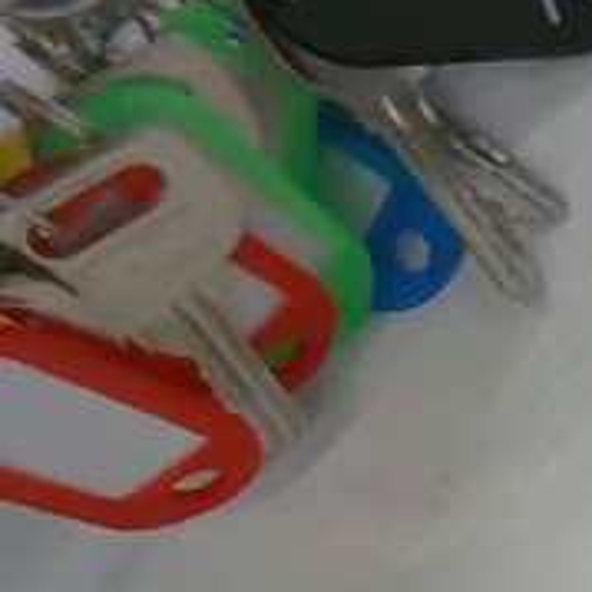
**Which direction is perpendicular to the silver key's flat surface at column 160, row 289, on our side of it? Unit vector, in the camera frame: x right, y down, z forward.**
(0.64, 0.27, -0.72)

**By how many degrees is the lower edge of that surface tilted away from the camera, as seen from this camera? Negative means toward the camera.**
20

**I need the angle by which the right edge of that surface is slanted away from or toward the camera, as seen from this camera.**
38° away

